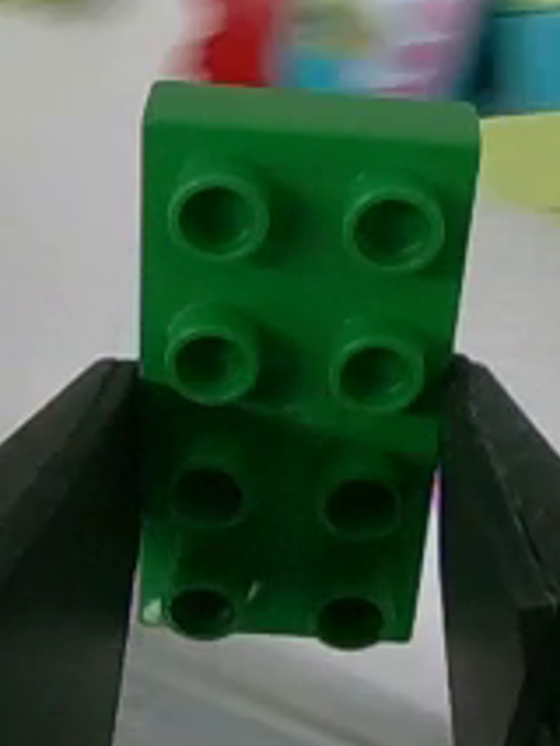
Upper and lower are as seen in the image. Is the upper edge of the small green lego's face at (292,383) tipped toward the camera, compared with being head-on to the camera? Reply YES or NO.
YES
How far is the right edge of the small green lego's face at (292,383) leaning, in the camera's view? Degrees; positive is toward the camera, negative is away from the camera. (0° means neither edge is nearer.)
4
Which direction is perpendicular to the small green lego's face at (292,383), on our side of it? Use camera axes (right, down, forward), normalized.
x=-0.06, y=0.48, z=-0.87
